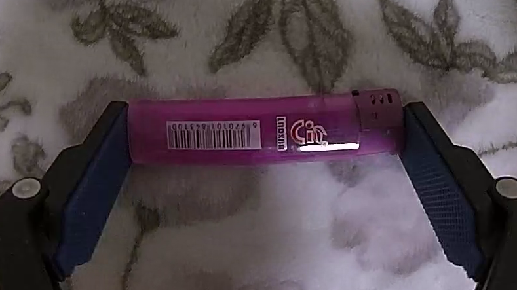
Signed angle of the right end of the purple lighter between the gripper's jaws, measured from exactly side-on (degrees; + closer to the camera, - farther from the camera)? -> -1
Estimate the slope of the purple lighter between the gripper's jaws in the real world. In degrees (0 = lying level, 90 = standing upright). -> 1°
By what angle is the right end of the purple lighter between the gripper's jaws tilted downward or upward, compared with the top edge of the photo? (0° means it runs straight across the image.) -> Up by 2°
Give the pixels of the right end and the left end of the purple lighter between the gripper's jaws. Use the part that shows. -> 403,120 and 128,132
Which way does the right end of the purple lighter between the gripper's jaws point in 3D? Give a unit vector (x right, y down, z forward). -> x=1.00, y=-0.04, z=-0.01
